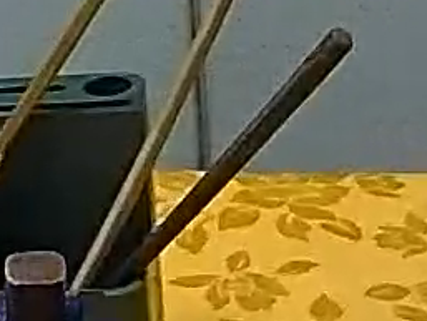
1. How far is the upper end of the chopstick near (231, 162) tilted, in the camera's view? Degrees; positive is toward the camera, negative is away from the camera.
38
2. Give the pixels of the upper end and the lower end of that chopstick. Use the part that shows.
(347, 30) and (111, 290)
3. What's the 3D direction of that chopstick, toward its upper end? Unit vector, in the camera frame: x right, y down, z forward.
(0.53, -0.59, -0.61)
